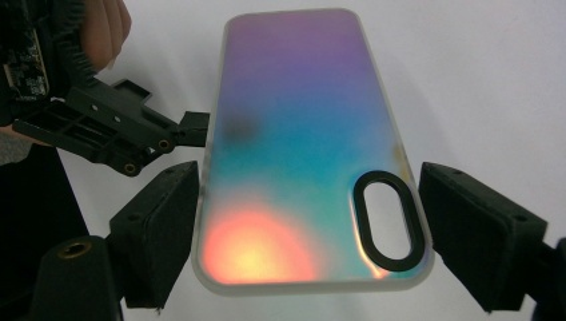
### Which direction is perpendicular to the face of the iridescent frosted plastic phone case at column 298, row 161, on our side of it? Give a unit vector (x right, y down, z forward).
[-0.01, -0.53, -0.85]

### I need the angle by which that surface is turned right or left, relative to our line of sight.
Right by 3 degrees

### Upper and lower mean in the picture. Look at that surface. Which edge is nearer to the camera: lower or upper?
Lower

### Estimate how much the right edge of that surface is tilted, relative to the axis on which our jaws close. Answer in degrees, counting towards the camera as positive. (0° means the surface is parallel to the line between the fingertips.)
1

